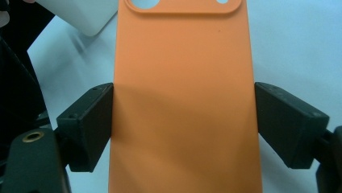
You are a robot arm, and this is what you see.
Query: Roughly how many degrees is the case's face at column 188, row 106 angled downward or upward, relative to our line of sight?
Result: 4° up.
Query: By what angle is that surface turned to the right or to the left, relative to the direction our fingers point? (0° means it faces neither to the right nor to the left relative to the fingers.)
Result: 1° right.
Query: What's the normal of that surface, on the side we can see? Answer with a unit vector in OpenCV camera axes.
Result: [0.03, -0.12, -0.99]
